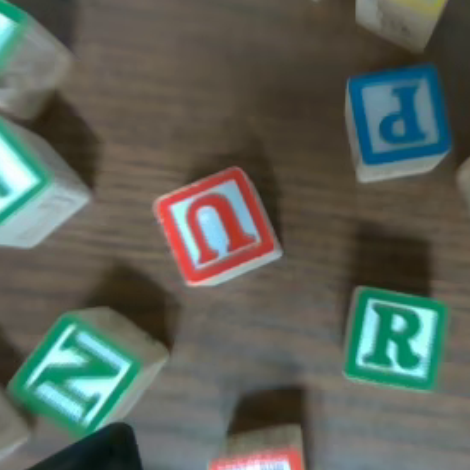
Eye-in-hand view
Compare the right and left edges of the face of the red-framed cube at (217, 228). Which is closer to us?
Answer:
Right.
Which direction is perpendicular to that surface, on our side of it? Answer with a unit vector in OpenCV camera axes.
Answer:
(-0.17, -0.09, -0.98)
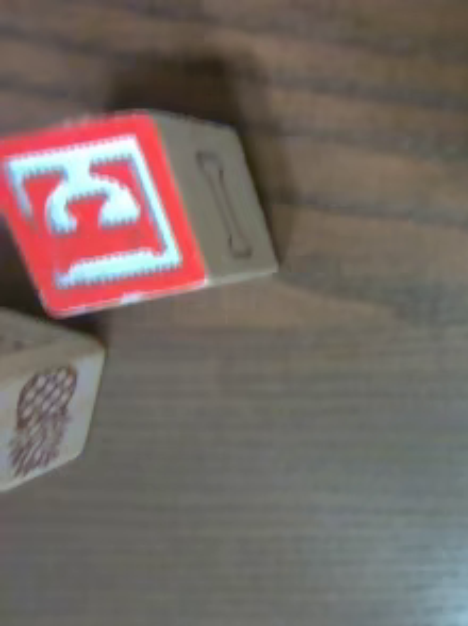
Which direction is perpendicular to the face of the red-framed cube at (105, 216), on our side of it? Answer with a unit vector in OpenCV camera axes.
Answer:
(-0.46, 0.16, -0.88)
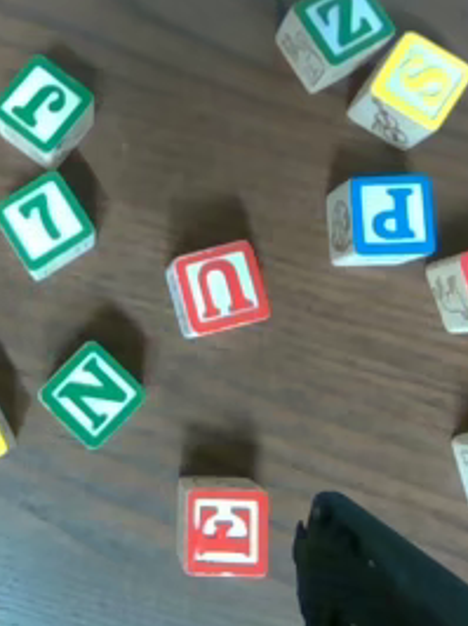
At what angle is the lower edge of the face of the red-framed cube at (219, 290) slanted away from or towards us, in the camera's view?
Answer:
Towards by 4°.
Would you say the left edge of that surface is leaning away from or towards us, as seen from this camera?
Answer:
Towards.
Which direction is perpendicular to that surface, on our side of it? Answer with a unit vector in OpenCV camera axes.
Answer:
(0.18, -0.05, -0.98)
